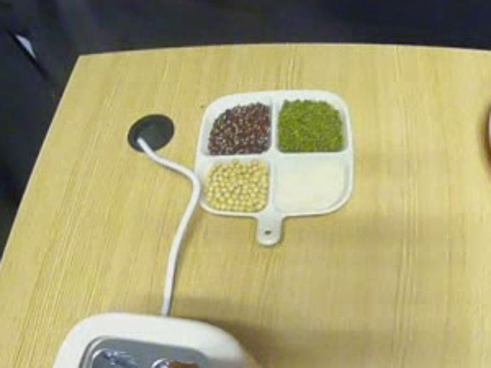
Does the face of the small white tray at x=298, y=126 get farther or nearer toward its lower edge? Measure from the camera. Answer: nearer
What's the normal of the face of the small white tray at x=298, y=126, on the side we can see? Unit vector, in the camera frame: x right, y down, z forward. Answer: x=-0.17, y=-0.53, z=-0.83
